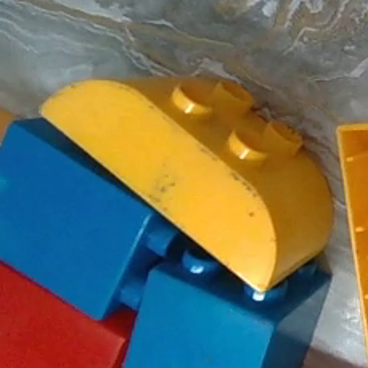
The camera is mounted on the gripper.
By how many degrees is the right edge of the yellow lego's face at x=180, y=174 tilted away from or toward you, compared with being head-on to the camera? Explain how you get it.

Normal (right, down, forward): (-0.55, 0.18, -0.82)
Result: Toward by 34 deg

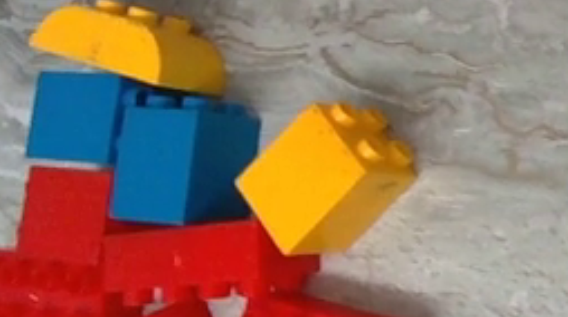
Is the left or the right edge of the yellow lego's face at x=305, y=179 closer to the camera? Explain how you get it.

Normal (right, down, forward): (-0.61, -0.07, -0.79)
Result: Right

